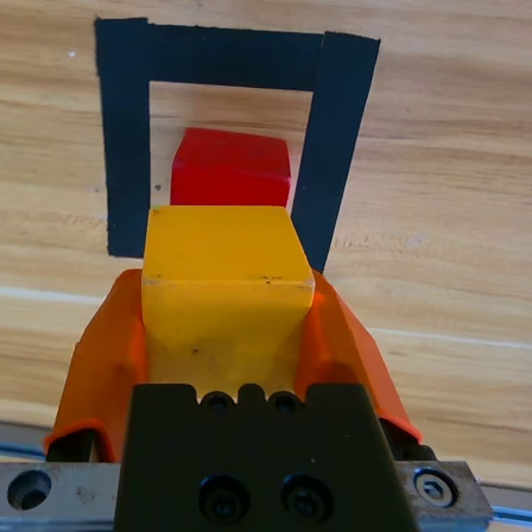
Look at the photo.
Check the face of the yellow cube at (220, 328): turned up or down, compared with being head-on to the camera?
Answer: Down
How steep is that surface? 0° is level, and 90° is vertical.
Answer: 8 degrees
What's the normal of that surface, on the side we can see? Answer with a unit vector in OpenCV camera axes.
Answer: (0.14, 0.55, -0.82)
